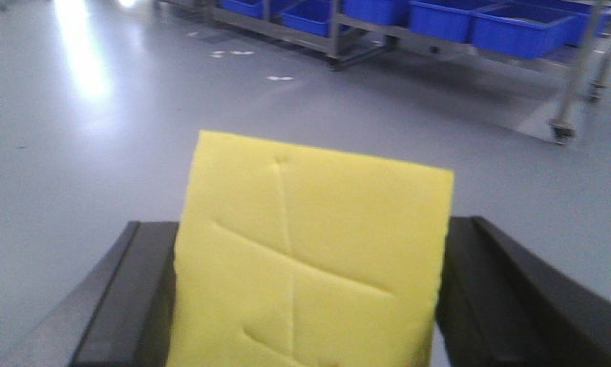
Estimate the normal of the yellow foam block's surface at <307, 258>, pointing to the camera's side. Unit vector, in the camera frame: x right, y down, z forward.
[-0.06, -0.09, -0.99]
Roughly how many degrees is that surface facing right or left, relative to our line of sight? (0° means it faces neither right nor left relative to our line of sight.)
Left by 3 degrees.
